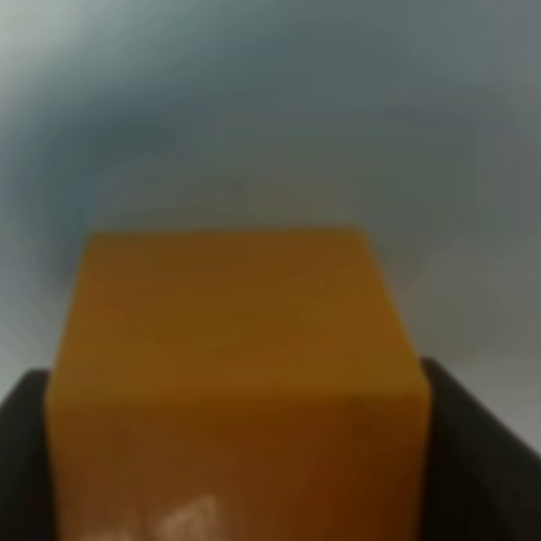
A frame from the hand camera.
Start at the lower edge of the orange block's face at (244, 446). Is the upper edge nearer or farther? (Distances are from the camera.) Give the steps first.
Normal (right, down, forward): (0.13, 0.36, -0.92)
Result: nearer
